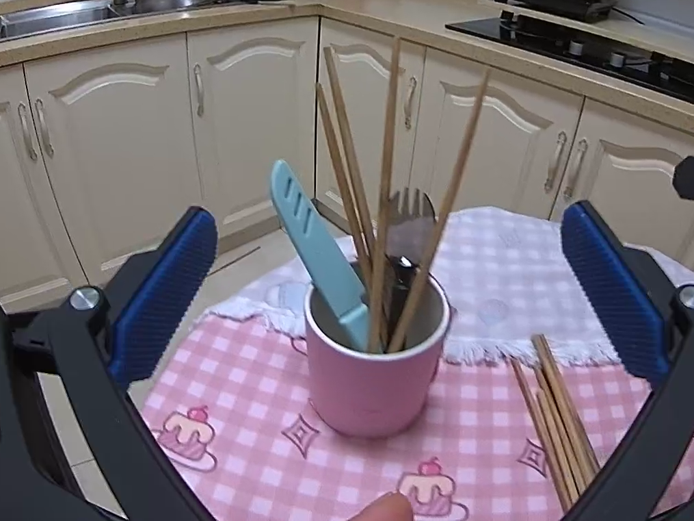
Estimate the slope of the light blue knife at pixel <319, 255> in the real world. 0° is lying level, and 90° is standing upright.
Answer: 57°
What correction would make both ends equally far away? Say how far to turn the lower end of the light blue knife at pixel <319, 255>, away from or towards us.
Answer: turn it 22° towards us
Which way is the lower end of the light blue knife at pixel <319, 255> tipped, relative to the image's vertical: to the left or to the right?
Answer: right
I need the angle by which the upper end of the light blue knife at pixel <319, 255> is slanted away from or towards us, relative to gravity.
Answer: 20° away
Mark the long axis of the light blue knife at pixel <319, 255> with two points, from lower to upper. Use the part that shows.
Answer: <373, 343> and <271, 163>
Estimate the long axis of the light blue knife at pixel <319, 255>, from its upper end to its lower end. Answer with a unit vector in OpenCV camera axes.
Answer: x=0.44, y=0.81, z=0.39
